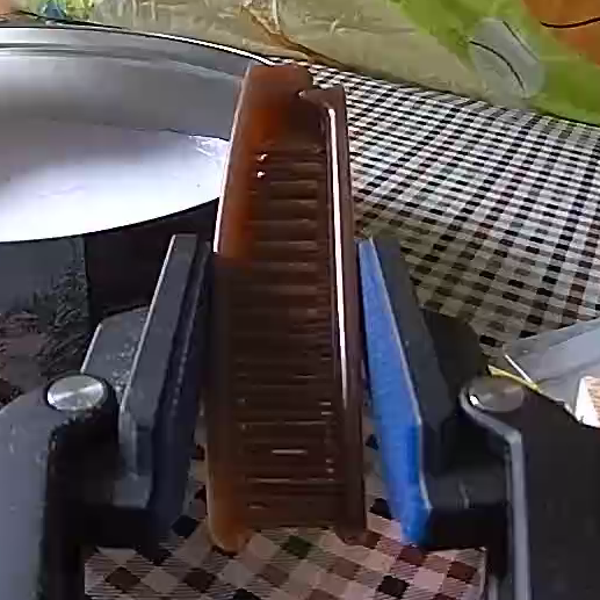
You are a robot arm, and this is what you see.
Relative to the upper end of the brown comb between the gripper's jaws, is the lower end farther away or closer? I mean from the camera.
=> Closer
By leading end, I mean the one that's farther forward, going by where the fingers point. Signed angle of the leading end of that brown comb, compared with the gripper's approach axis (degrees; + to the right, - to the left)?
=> 1
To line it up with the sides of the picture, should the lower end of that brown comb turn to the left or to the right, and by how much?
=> 0 deg
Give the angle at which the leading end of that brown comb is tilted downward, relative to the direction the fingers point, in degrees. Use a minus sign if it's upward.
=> -29
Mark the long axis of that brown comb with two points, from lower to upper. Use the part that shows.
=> (x=286, y=553) and (x=289, y=65)
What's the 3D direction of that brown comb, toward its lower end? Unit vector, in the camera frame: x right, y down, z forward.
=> [0.00, 0.89, -0.46]
